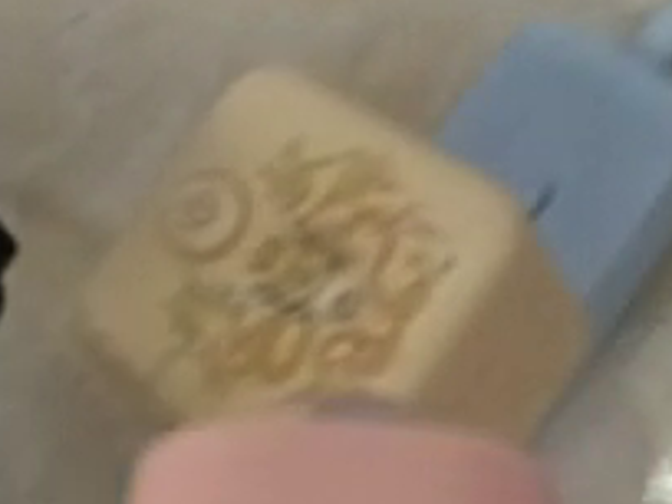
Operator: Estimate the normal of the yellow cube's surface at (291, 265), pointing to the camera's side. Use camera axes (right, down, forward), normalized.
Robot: x=-0.33, y=-0.34, z=-0.88
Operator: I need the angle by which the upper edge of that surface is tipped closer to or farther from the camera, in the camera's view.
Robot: 21° farther from the camera
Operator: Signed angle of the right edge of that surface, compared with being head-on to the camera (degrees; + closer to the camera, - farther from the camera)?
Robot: 22
